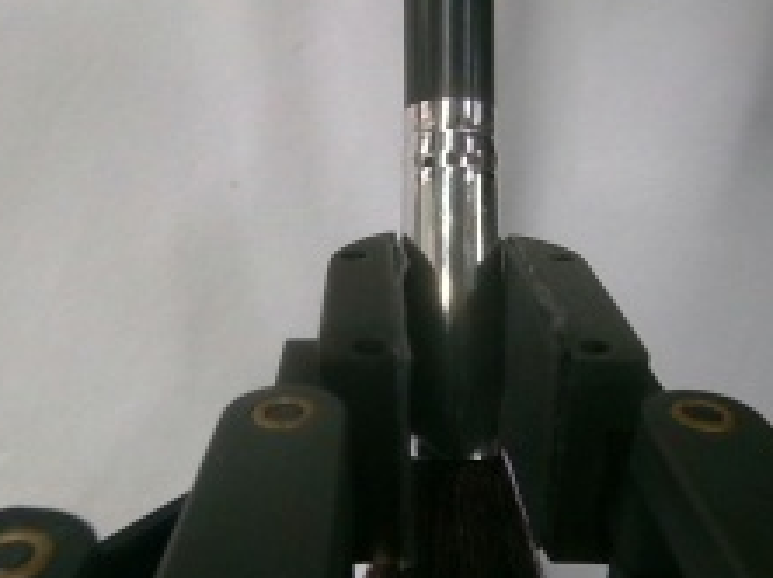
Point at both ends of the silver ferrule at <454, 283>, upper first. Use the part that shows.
<449, 99> and <458, 458>

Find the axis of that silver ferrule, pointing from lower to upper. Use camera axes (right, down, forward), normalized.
(-0.03, -1.00, 0.03)

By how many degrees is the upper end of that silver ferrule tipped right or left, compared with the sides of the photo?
Left by 1 deg.

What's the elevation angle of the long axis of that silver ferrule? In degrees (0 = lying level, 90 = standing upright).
12 deg.

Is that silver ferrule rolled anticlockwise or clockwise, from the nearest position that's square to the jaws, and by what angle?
Anticlockwise by 2 deg.

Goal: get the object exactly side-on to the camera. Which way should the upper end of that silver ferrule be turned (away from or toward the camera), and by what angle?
Turn it toward the camera by 2 deg.

